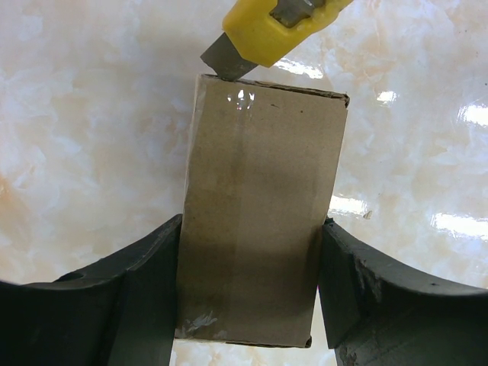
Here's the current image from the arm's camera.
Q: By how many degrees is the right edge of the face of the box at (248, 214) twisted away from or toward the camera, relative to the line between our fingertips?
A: Away by 5°
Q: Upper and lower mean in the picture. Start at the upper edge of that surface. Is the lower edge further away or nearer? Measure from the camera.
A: Further away
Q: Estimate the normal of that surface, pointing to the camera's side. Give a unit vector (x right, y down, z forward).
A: (0.05, 0.10, -0.99)
